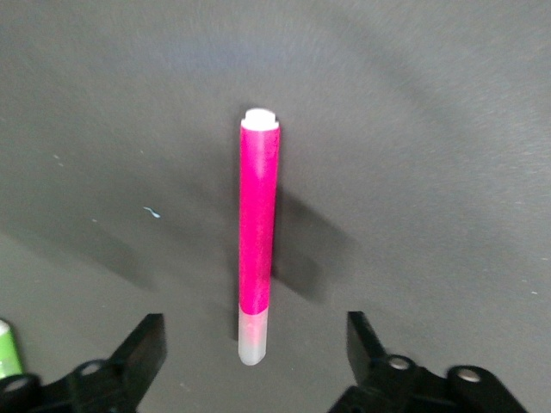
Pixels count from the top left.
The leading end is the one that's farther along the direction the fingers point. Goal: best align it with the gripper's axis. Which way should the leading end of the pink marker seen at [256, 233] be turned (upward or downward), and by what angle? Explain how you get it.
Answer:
Ends: lower [251, 365]; upper [261, 108]
Axis, upper to lower (right, down, forward): [-0.06, 0.91, 0.42]
Fingers: [0.01, -0.08, 1.00]
Result: turn it 70° up
